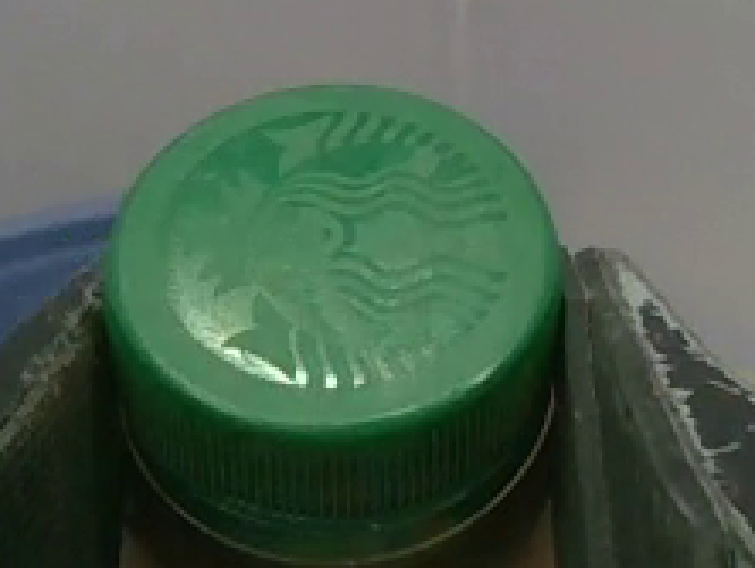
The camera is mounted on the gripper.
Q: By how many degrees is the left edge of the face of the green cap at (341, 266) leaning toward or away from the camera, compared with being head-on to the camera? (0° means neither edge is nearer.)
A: Away from the camera by 3 degrees
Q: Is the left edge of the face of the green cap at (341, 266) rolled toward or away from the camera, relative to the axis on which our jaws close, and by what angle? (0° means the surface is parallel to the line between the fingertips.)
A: 0 degrees
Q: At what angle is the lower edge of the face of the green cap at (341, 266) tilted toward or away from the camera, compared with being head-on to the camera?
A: Toward the camera by 40 degrees
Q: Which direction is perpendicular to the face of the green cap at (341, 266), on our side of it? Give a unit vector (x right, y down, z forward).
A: [-0.03, -0.63, -0.78]
